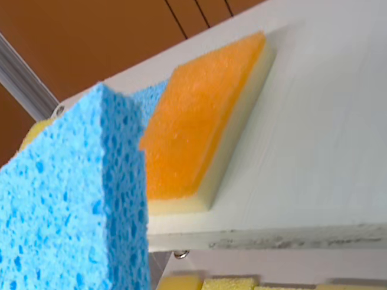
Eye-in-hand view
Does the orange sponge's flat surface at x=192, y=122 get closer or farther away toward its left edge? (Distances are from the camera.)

farther away

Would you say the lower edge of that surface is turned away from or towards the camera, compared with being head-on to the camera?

towards the camera

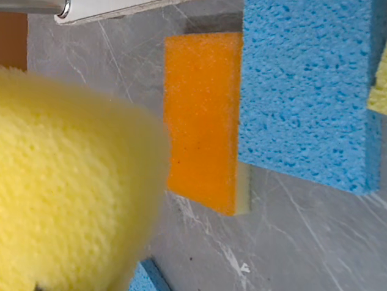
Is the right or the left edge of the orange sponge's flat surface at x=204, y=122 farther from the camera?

the left edge

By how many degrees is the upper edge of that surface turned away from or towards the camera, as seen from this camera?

5° towards the camera

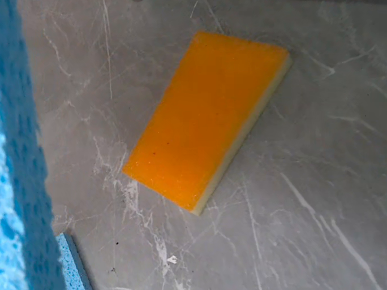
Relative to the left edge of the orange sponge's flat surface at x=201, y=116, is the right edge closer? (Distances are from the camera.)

yes

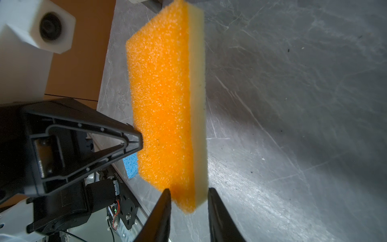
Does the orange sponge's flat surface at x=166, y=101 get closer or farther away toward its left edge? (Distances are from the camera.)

farther away

